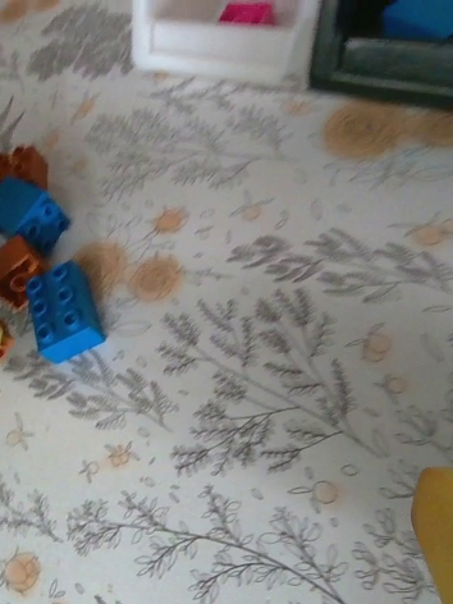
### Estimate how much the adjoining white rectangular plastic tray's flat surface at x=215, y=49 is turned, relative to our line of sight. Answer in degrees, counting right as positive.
-31

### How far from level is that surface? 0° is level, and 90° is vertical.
52°

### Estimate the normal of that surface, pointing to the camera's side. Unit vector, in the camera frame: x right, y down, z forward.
(-0.51, 0.40, -0.76)

